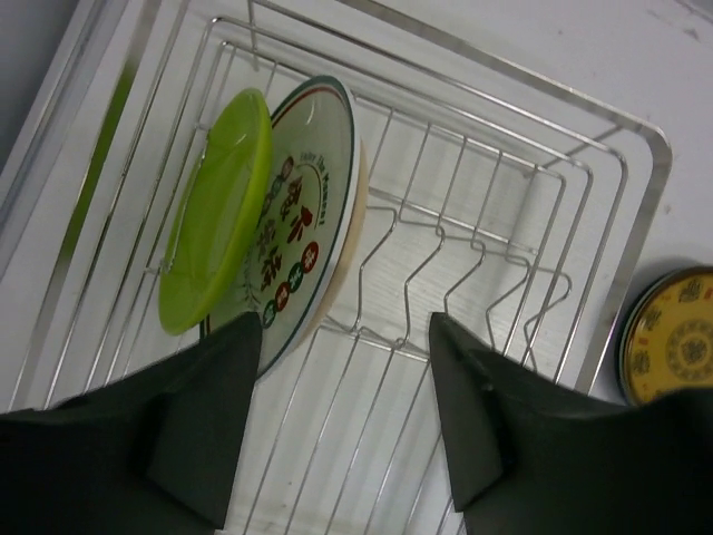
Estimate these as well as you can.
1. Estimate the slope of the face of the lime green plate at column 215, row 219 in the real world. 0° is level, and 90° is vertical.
61°
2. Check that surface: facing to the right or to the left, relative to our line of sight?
left
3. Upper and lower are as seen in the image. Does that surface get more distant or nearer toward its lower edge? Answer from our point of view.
nearer
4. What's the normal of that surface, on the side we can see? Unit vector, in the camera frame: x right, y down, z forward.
(-0.75, -0.27, -0.61)
